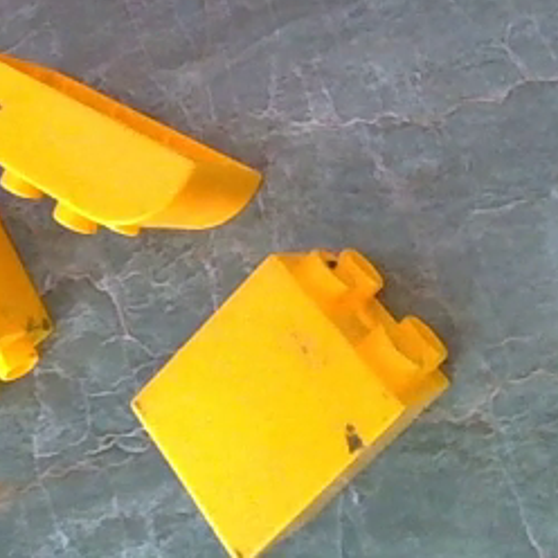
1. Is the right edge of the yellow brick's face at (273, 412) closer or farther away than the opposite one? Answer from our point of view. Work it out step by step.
Normal (right, down, forward): [-0.39, 0.03, -0.92]
Result: closer
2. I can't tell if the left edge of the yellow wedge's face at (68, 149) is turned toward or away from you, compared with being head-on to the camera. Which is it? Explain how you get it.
Normal (right, down, forward): [-0.39, 0.02, -0.92]
Result: away from me
